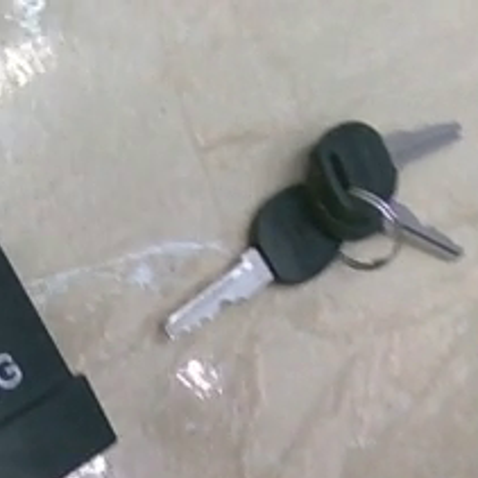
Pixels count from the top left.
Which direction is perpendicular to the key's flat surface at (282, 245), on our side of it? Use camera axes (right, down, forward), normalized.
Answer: x=0.38, y=-0.14, z=-0.92
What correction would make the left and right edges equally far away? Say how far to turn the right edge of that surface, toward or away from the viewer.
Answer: turn it 25° toward the viewer
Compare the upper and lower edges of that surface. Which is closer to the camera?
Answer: lower
